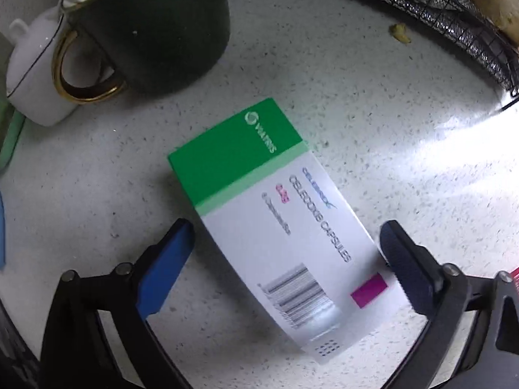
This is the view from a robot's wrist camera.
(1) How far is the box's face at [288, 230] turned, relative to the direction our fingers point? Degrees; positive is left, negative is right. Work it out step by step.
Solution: Normal (right, down, forward): [-0.05, -0.07, -1.00]
Fingers: [0.09, -0.43, 0.90]
Result: -3
